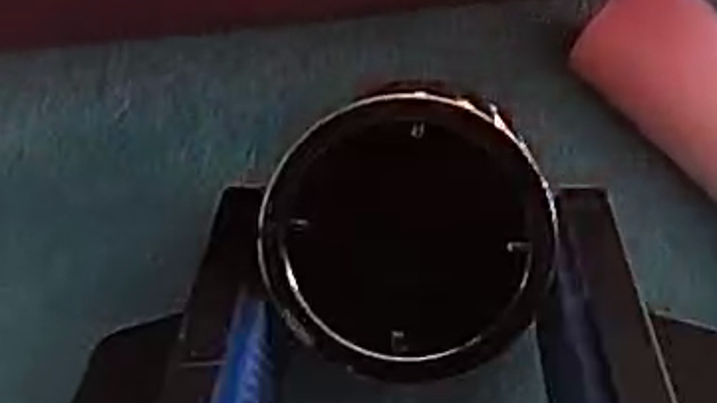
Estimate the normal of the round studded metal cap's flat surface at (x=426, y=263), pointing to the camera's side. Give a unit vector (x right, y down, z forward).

(0.06, -0.07, -1.00)

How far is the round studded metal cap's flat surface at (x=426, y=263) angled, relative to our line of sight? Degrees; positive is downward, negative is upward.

-1

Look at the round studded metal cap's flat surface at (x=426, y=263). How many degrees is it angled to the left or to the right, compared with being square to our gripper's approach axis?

to the right by 6 degrees

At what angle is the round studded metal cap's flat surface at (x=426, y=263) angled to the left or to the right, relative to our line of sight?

to the right by 7 degrees

